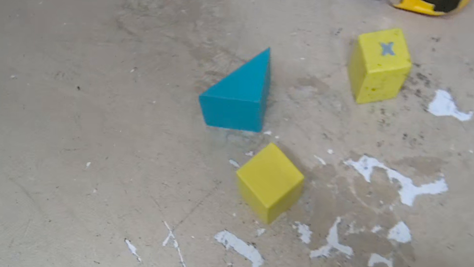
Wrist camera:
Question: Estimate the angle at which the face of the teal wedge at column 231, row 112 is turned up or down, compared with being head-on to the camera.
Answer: 53° down

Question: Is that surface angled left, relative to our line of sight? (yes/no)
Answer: yes

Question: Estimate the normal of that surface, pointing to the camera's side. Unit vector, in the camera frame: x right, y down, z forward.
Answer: [-0.18, 0.81, -0.55]

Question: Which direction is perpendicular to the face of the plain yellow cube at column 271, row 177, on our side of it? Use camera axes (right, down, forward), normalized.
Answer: [-0.07, -0.53, -0.85]

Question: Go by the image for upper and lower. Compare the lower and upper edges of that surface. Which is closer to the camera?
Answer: lower

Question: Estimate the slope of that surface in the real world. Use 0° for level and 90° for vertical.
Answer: 1°

